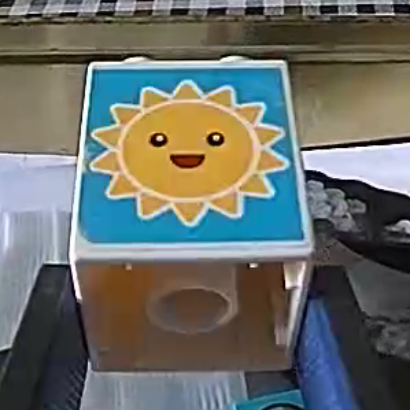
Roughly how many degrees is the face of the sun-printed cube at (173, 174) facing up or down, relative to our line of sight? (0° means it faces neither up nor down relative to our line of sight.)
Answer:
39° up
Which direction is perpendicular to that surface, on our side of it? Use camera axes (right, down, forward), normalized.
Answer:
[0.01, -0.61, -0.80]
